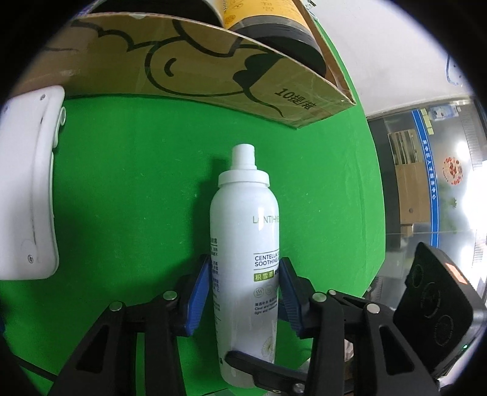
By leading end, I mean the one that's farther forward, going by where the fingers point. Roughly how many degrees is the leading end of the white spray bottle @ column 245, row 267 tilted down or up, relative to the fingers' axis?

Up by 72 degrees

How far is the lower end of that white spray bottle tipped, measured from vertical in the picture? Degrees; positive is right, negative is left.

1

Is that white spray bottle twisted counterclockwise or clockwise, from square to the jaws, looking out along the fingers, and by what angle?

Counterclockwise by 1 degree

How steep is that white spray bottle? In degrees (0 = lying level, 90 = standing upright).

0 degrees

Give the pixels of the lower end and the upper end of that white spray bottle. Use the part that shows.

column 247, row 387 and column 244, row 144

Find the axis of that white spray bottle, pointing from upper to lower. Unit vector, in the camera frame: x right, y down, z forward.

(0.01, 0.99, -0.11)

